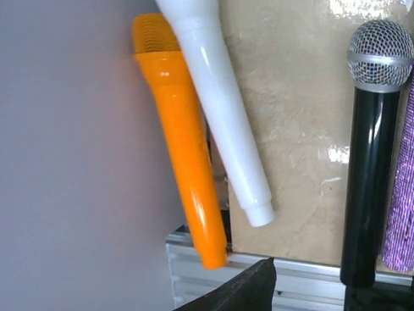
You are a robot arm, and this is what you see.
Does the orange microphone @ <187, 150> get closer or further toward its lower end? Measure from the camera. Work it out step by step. Ends: lower <218, 267>; upper <153, 14>
Axis, upper to lower (right, down, forward): (0.19, 0.96, 0.22)
Result: Further.
